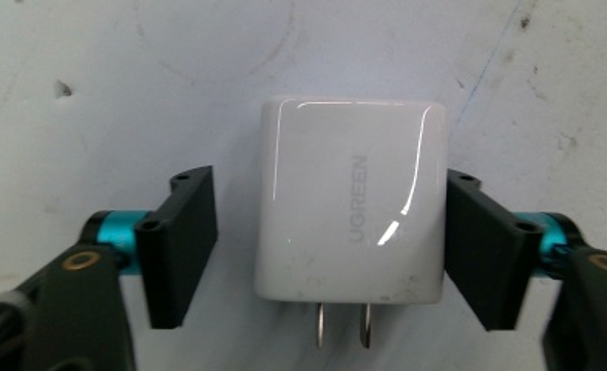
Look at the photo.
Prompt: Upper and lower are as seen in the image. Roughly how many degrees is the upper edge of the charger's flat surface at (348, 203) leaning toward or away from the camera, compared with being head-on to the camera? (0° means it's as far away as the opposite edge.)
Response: 0 deg

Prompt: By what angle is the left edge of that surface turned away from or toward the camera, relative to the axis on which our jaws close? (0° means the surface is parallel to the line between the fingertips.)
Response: 1 deg toward

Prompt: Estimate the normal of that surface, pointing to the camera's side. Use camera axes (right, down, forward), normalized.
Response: (0.05, -0.05, -1.00)

